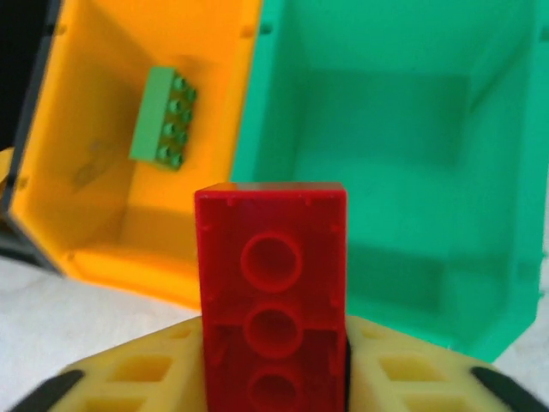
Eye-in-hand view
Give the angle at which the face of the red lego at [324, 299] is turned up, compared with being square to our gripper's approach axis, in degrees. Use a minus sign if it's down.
18

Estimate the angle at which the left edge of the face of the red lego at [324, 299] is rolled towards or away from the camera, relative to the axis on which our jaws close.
away from the camera by 5 degrees

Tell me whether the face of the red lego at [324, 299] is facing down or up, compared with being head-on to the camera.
down

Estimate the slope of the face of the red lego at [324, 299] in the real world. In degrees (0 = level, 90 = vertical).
16 degrees

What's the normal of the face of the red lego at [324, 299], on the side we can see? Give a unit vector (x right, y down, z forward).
[-0.08, 0.14, -0.99]

